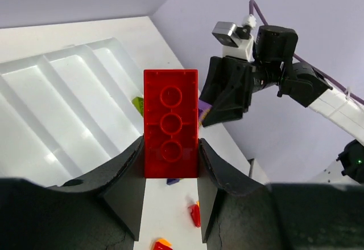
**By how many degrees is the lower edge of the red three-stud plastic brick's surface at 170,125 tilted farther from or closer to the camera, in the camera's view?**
Farther from the camera by 4°.

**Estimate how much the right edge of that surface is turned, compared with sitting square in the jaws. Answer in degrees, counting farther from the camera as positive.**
1

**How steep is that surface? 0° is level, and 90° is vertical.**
58°.

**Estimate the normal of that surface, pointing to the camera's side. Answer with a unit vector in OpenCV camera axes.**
[0.02, 0.06, -1.00]

